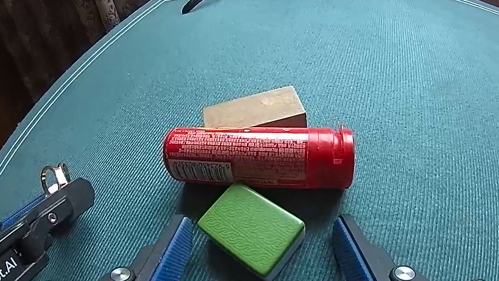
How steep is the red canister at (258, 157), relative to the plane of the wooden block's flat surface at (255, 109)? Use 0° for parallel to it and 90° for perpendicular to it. 0°.
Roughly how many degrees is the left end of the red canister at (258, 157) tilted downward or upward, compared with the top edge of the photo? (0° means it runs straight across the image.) Upward by 1°.
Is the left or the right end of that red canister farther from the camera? The left end.
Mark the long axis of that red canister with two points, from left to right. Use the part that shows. (163, 156) and (354, 158)
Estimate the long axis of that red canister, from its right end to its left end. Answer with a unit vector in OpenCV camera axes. x=-0.97, y=0.00, z=0.24
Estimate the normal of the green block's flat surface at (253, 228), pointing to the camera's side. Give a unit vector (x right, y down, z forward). x=-0.17, y=-0.62, z=-0.77
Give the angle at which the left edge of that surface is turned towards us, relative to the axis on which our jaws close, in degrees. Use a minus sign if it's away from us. -7
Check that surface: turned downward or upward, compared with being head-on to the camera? Upward.
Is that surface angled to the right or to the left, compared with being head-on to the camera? To the left.
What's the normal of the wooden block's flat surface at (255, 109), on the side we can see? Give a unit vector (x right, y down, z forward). x=-0.19, y=-0.63, z=-0.76
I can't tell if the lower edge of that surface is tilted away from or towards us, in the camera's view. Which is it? Towards us.
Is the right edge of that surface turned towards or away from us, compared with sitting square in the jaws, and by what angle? Towards us by 9°.
